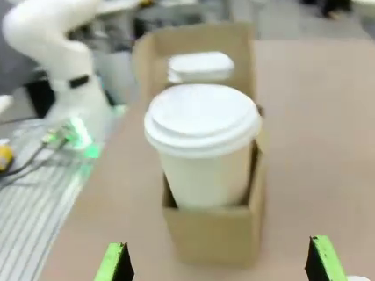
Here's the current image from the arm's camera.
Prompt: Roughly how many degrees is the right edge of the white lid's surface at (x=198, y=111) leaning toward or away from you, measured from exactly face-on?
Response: Toward me by 5°

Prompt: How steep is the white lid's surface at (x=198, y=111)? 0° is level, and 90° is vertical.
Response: 14°

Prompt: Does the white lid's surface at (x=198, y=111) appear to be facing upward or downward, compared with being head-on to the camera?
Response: Upward

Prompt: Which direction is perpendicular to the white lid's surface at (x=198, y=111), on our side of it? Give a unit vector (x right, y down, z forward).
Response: x=-0.08, y=-0.68, z=-0.73

